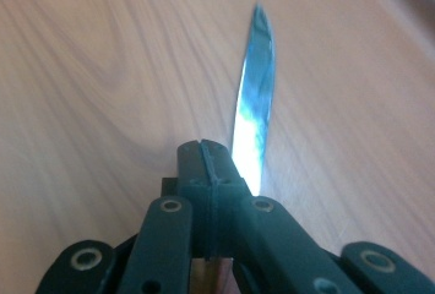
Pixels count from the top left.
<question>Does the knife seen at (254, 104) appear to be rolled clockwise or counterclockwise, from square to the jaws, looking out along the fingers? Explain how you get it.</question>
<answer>Ends: upper (264, 5); lower (245, 194)
Axis, lower to upper (right, down, forward): [0.12, -0.98, 0.18]
Fingers: [-0.15, -0.31, 0.94]
Result: CW</answer>
